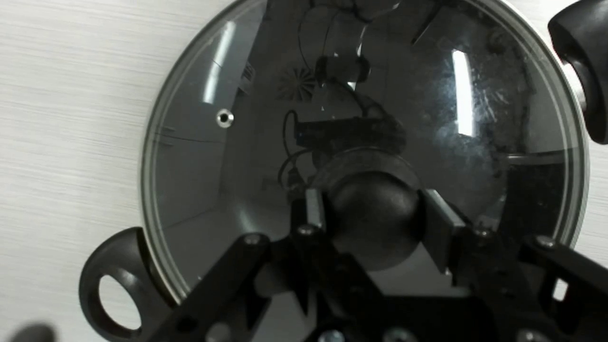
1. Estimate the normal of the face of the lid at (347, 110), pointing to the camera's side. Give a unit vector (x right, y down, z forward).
x=-0.03, y=0.18, z=-0.98
